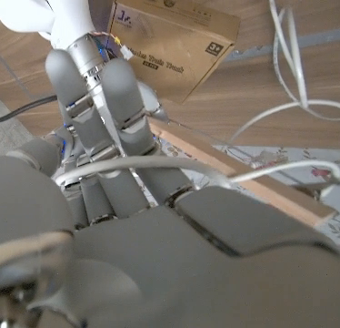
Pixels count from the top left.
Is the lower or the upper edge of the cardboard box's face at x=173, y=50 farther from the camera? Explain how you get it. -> Normal (right, down, forward): x=-0.16, y=0.83, z=-0.54
Result: Lower.
